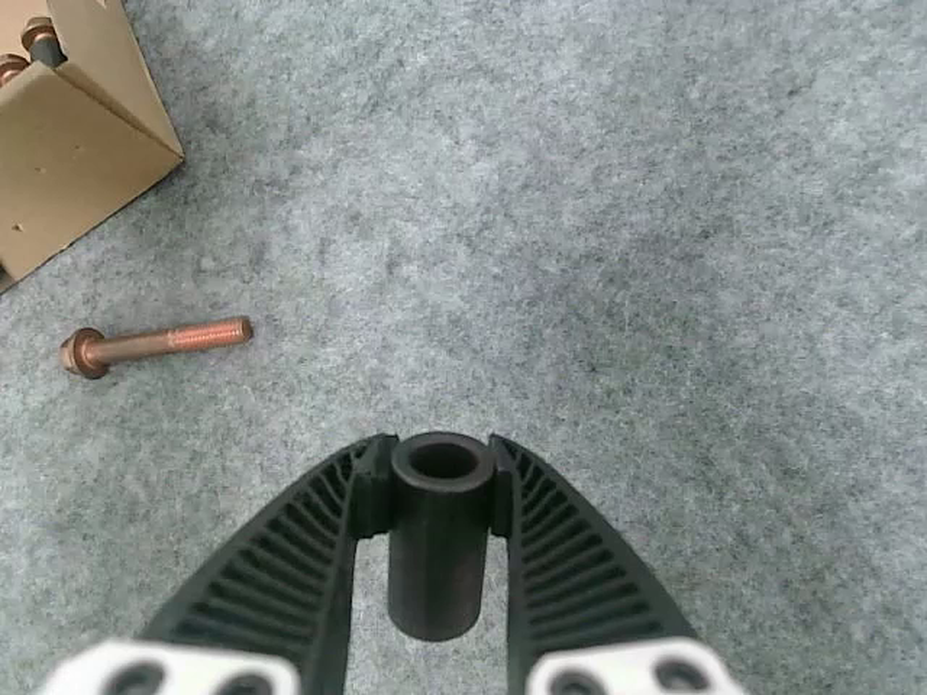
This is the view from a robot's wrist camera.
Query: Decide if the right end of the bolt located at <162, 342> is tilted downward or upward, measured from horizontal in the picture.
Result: Upward.
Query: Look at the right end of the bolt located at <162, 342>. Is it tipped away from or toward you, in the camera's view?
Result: Toward me.
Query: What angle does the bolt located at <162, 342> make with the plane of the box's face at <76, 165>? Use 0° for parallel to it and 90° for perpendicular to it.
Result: 23°.
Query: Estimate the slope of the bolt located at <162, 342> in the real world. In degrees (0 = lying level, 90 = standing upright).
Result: 2°.
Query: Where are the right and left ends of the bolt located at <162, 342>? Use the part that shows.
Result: <252, 327> and <61, 359>
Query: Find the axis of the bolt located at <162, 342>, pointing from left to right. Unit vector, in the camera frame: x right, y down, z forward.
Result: x=0.97, y=-0.14, z=-0.21
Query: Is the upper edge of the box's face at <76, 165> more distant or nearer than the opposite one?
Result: Nearer.
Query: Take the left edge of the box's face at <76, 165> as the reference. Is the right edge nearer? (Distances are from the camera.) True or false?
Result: False.
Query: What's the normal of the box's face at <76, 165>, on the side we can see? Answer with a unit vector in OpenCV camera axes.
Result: x=0.46, y=0.84, z=-0.29
